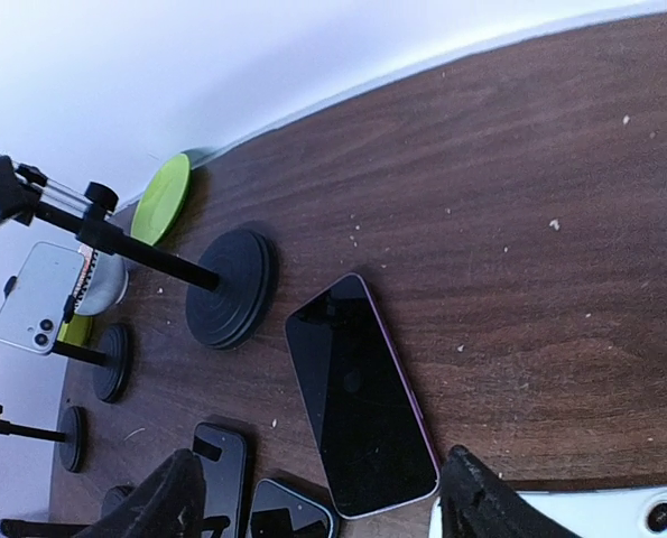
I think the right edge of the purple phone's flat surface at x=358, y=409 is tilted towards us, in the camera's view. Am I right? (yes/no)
Yes
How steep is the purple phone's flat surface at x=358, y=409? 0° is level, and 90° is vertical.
1 deg
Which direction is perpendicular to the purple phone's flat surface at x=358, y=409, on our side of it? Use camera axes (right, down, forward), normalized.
[-0.57, -0.32, -0.75]
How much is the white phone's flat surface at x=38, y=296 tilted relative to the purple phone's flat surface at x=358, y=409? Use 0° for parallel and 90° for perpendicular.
70 deg
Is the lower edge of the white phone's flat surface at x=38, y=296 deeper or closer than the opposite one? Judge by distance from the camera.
Closer
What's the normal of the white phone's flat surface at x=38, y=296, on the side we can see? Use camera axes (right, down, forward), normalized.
[0.51, -0.66, -0.55]
